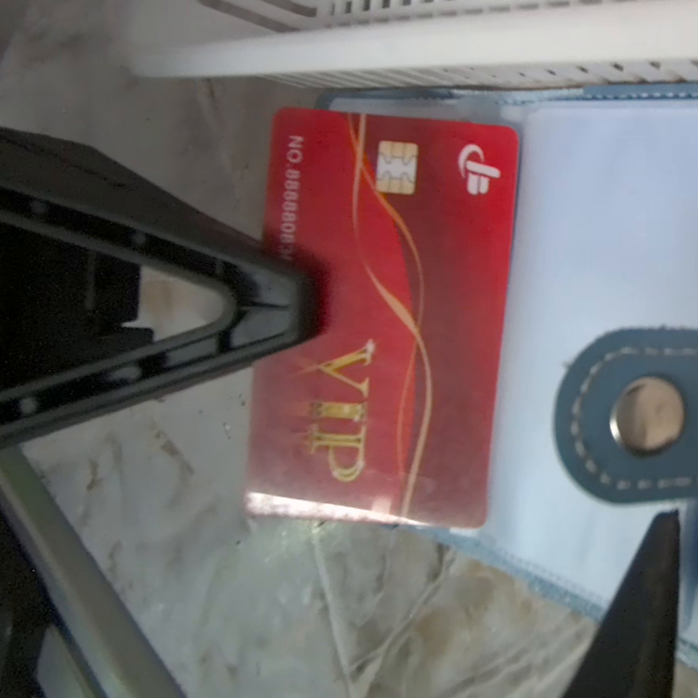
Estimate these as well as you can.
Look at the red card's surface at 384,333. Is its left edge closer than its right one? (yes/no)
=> no
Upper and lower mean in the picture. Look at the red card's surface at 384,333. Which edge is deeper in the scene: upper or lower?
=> lower
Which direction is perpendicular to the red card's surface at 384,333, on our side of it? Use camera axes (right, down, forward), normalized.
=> (-0.66, 0.13, -0.74)
